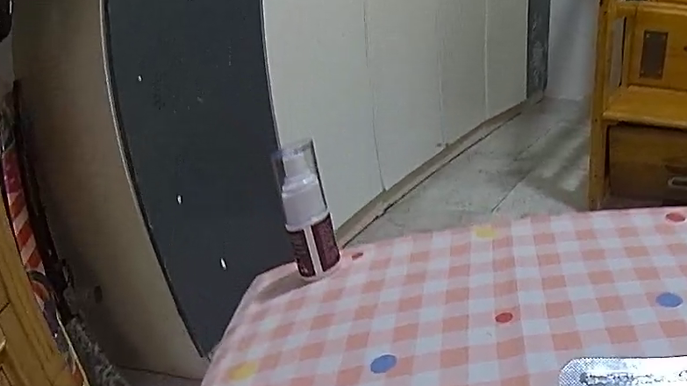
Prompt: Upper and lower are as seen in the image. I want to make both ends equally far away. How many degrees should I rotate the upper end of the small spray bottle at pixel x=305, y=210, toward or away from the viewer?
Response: Turn it away from the viewer by 7 degrees.

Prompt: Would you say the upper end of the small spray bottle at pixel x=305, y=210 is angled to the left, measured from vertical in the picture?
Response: Yes.

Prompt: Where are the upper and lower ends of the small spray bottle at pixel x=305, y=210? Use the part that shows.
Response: x=292, y=144 and x=322, y=276

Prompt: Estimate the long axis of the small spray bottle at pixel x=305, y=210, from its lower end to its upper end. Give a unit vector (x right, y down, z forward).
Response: (-0.26, -0.96, -0.12)

